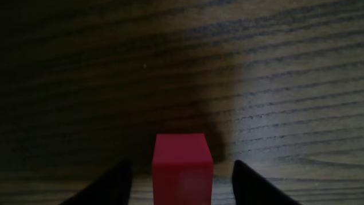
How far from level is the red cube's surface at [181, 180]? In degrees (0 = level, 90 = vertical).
2°

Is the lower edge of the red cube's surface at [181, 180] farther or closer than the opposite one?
farther

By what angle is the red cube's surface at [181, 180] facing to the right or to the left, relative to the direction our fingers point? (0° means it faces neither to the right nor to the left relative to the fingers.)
to the right by 5°

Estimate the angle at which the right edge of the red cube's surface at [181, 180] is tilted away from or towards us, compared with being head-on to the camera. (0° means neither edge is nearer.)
away from us by 5°

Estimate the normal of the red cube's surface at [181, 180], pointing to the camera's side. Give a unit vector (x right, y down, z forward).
(0.07, 0.24, -0.97)

